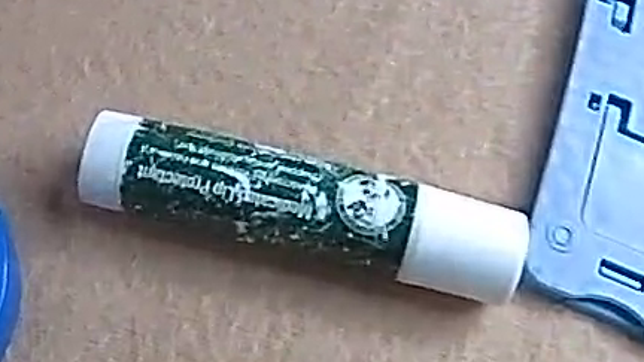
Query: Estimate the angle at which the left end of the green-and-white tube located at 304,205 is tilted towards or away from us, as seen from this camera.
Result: 1 degree away from us
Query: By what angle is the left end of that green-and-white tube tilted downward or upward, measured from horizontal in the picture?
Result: 14 degrees upward
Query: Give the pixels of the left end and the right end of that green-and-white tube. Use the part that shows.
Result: 83,151 and 523,264
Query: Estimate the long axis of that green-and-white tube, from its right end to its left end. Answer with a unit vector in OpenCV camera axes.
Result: [-0.97, -0.24, 0.00]
